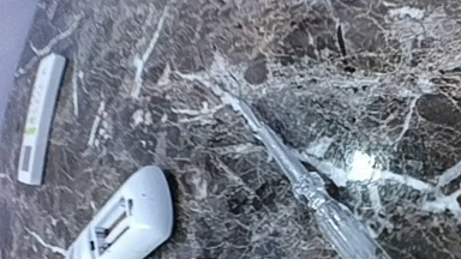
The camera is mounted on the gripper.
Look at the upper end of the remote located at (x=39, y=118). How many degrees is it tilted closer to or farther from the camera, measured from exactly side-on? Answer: 6 deg farther
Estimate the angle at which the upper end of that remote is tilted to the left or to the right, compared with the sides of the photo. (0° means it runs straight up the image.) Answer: 11 deg right
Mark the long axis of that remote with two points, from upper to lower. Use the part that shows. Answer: (x=54, y=53) and (x=29, y=184)
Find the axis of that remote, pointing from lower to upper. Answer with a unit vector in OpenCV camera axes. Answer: [0.15, -0.98, 0.15]
